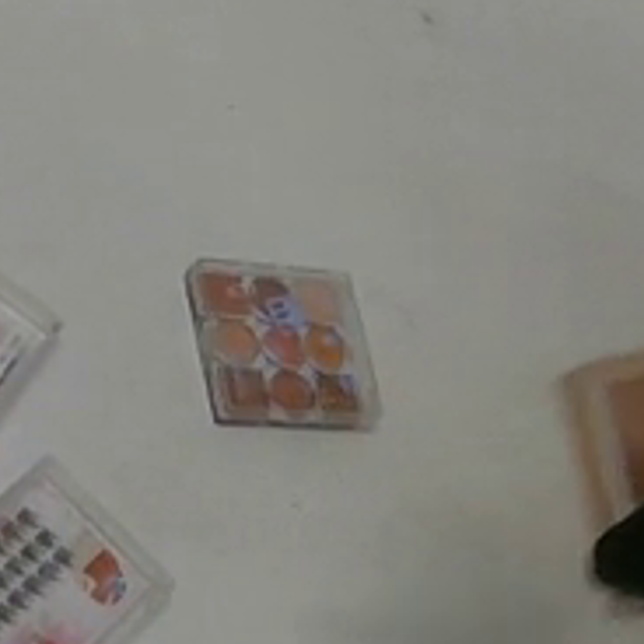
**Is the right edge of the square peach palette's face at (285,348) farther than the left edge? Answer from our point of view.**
Yes.

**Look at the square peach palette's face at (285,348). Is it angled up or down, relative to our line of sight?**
Up.

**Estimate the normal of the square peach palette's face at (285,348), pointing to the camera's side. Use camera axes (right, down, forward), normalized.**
x=0.51, y=-0.52, z=-0.68

